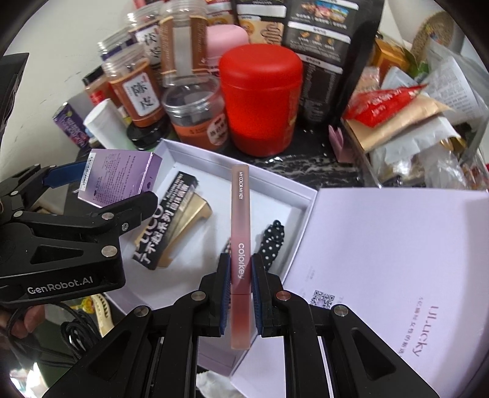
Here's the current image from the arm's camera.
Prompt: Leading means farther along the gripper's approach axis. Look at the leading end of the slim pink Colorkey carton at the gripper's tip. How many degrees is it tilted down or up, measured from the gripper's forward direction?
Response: up by 58°

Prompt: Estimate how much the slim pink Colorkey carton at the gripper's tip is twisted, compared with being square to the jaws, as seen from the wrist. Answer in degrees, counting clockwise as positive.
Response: 0

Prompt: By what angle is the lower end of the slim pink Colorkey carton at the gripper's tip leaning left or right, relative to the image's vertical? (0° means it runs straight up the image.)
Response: 0°

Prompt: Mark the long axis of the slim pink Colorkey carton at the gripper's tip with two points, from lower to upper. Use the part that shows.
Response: (241, 349) and (240, 164)

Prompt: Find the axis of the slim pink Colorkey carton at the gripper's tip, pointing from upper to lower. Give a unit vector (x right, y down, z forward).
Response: [0.01, 0.94, -0.34]

